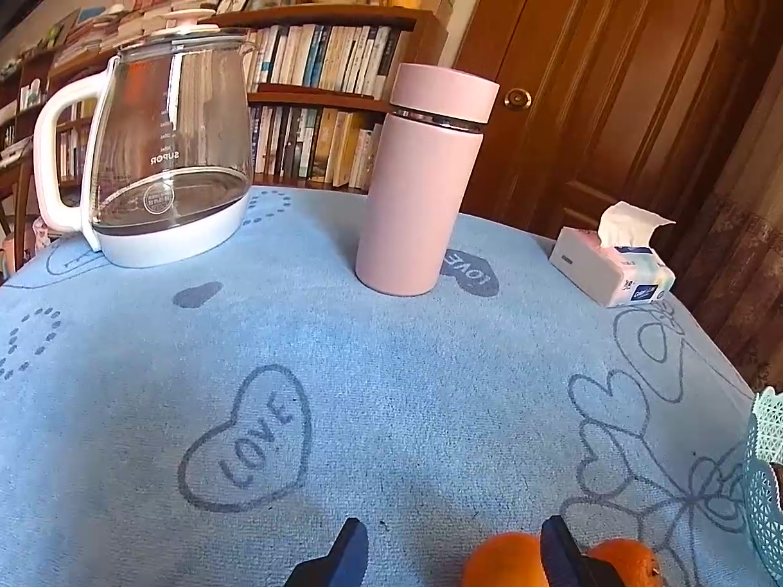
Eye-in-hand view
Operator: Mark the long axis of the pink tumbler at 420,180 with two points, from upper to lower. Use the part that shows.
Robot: 455,70 and 391,295
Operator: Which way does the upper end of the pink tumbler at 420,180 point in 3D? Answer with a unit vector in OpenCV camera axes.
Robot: x=0.18, y=-0.82, z=-0.54
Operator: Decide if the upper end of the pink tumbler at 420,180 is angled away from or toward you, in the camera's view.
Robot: Toward me
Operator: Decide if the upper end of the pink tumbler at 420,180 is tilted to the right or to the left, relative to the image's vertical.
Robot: To the right
